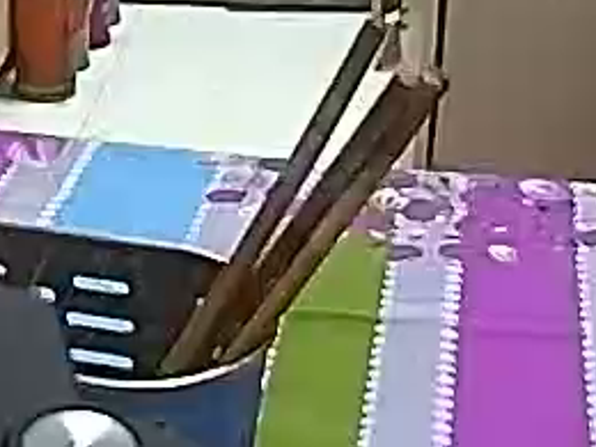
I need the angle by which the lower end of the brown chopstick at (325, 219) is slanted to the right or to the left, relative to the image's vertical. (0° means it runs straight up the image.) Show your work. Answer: Ends: lower (219, 365); upper (425, 69)
Result: left by 35°
